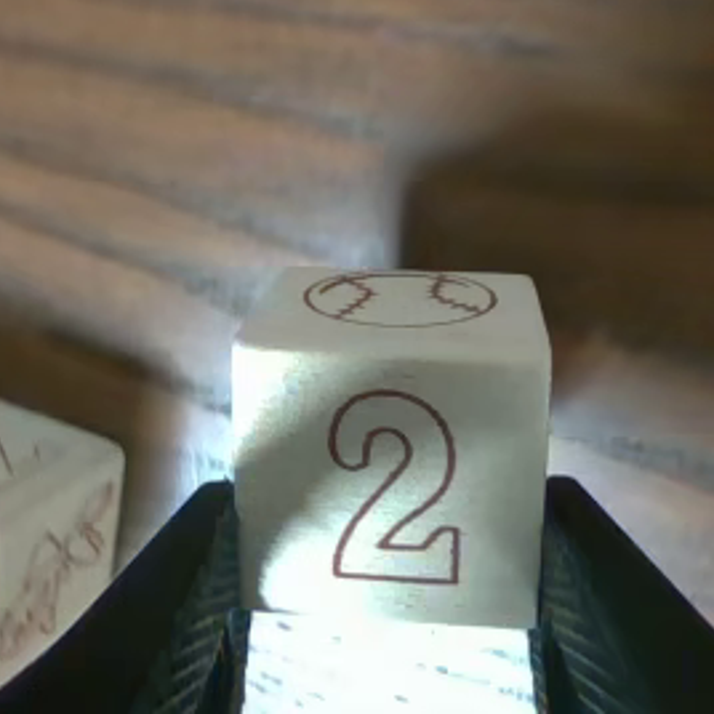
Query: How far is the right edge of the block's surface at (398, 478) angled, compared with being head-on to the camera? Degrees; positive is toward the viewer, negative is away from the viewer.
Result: 6
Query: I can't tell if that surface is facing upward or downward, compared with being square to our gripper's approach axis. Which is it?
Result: up
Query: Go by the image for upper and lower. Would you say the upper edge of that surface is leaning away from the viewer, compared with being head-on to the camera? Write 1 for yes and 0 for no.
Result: 0
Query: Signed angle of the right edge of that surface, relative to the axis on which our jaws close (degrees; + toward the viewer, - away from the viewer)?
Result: 7
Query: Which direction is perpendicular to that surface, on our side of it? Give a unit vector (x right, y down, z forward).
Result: x=-0.14, y=0.26, z=-0.95
